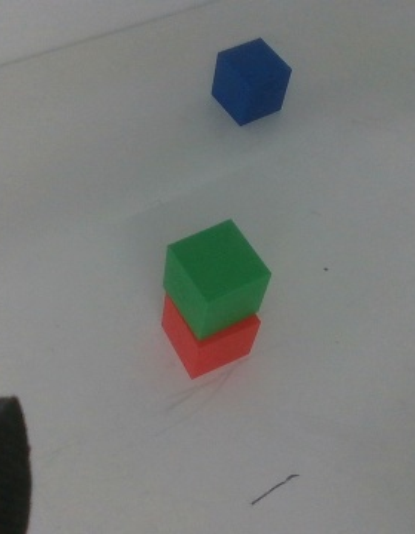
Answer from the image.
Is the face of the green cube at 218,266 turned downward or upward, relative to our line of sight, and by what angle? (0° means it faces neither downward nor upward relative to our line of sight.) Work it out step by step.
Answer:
Normal (right, down, forward): (0.08, -0.50, -0.86)
Result: up by 30 degrees
